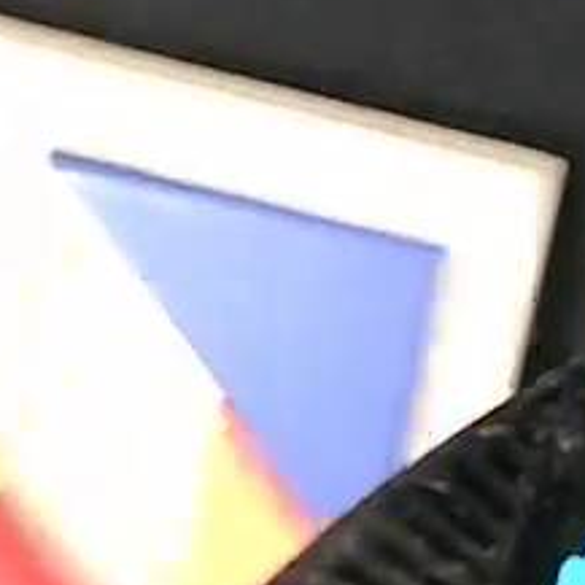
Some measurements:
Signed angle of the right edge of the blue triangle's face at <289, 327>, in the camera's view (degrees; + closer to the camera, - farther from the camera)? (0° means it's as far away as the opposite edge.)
21
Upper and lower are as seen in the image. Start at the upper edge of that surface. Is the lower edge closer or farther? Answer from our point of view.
Farther.
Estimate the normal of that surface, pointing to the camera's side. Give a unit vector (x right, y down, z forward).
x=-0.33, y=0.32, z=-0.89
